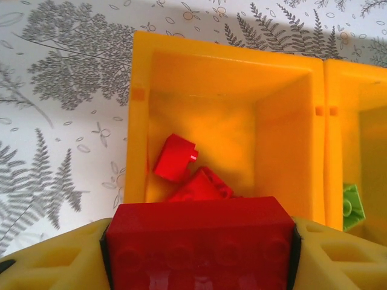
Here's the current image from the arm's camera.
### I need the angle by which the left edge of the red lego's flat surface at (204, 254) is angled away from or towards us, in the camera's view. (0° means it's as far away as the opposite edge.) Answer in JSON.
{"direction": "towards", "degrees": 7}

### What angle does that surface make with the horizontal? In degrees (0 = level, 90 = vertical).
16°

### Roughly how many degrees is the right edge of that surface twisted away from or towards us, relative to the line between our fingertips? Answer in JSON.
{"direction": "away", "degrees": 5}

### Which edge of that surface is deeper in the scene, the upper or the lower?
the lower edge

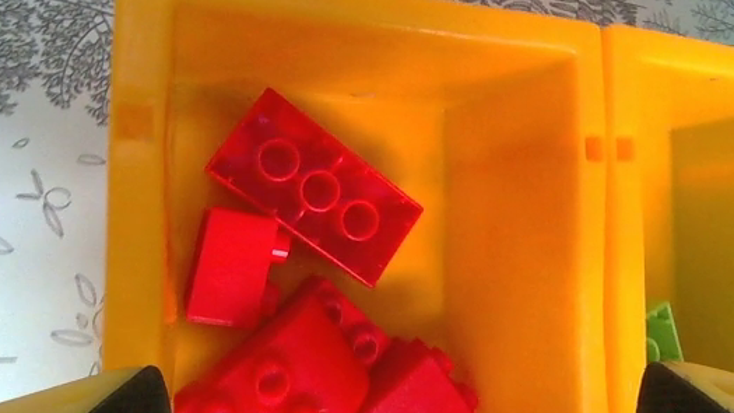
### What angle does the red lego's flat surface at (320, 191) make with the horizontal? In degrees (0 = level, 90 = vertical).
6°

